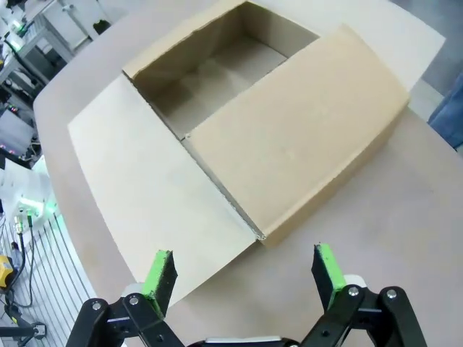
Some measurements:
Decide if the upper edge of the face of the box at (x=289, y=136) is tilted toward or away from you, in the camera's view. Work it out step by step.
Normal (right, down, forward): (-0.05, -0.14, -0.99)
Result: Away from me
